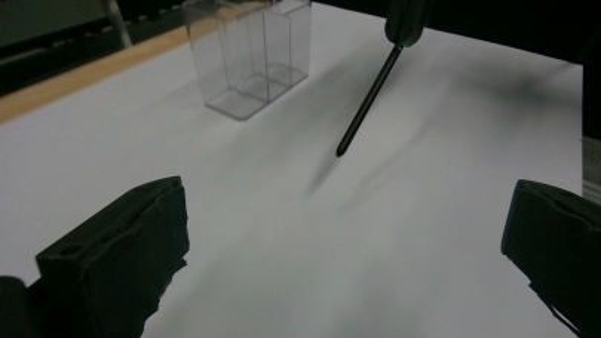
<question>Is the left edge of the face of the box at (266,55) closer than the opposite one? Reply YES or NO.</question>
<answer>YES</answer>
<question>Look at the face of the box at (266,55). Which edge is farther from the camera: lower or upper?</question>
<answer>Lower</answer>
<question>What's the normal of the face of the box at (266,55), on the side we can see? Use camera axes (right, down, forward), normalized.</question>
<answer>x=0.82, y=0.40, z=-0.41</answer>
